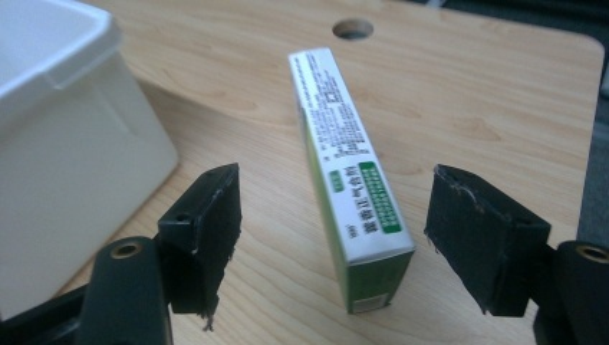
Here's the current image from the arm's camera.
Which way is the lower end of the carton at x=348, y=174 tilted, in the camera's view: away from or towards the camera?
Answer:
towards
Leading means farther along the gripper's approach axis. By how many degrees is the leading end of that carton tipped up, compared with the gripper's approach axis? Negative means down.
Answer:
38
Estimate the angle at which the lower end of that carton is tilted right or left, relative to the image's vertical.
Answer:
17 deg right
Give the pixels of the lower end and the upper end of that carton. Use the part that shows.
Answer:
x=388, y=306 and x=309, y=47
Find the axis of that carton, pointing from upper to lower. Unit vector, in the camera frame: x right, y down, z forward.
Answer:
[0.17, 0.81, -0.55]
